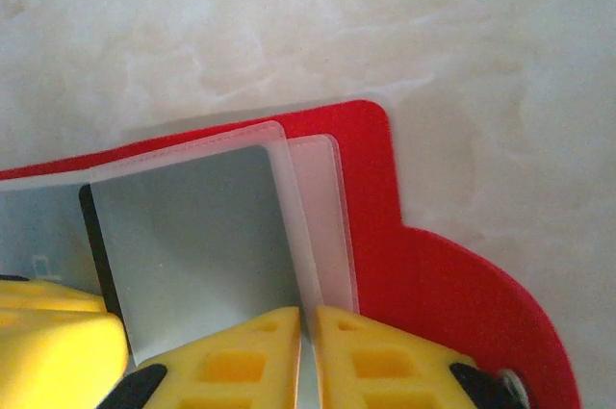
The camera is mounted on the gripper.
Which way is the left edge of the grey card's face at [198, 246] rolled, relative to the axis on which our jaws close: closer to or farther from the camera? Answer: Farther
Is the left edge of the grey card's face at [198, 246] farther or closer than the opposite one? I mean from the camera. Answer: Farther
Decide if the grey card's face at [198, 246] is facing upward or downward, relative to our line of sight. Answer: Down
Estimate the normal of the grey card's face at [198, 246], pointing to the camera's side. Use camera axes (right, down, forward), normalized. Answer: x=-0.34, y=0.13, z=-0.93
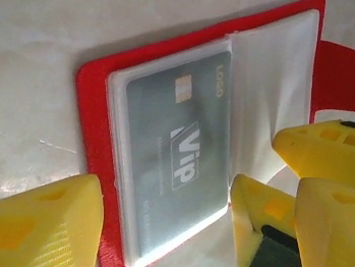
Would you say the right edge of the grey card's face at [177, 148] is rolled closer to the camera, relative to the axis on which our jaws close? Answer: No
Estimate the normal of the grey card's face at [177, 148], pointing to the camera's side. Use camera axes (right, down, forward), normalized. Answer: x=0.59, y=0.39, z=-0.71
